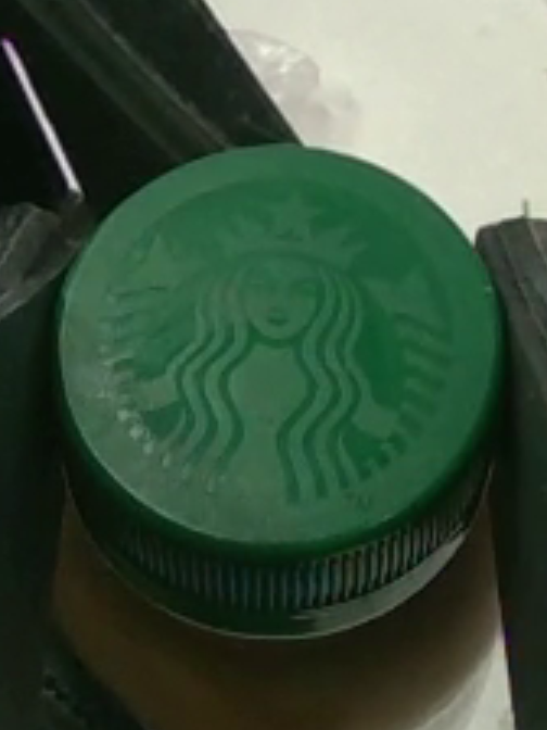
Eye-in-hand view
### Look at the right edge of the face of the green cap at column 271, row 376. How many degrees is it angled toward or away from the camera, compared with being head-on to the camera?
Toward the camera by 2°

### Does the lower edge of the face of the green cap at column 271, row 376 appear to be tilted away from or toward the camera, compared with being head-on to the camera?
Toward the camera

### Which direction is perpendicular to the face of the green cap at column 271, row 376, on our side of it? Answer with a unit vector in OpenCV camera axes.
(-0.03, -0.44, -0.90)

